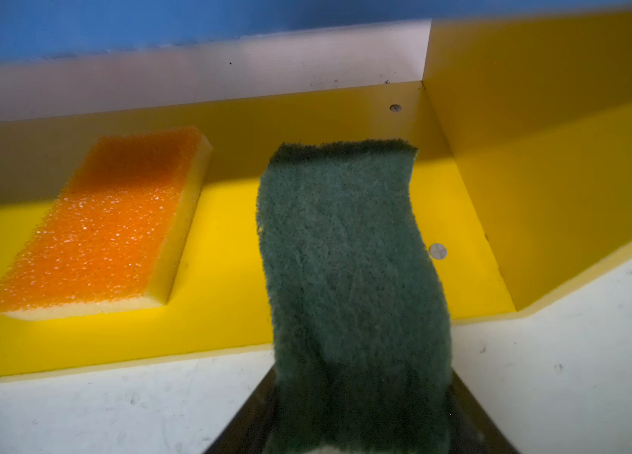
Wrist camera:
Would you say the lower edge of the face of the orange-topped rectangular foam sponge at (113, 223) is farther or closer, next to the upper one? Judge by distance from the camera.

Closer.

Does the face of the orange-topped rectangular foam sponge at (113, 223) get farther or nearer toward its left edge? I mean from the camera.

Farther.

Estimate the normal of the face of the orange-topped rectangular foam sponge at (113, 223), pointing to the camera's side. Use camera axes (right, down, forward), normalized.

(-0.19, -0.50, -0.84)

